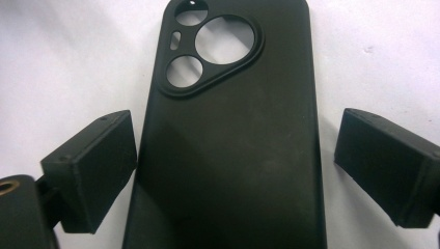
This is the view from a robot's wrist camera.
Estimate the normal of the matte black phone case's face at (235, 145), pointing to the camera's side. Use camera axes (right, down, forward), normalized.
(-0.12, -0.33, -0.94)
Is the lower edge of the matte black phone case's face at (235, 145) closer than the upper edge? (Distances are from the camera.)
Yes
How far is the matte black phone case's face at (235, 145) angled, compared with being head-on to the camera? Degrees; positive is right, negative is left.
-3
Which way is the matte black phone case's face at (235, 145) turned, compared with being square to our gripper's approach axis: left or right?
Left
